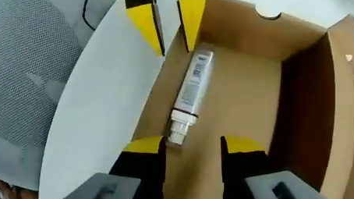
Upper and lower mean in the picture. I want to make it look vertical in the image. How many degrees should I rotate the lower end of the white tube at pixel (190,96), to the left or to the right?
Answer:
Turn it to the right by 19 deg
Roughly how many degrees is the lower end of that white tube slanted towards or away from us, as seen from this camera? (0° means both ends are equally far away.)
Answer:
Towards us by 12 deg
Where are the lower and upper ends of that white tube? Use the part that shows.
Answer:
(174,143) and (205,49)
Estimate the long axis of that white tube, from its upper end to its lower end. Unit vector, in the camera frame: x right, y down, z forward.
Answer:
(-0.33, 0.93, -0.16)
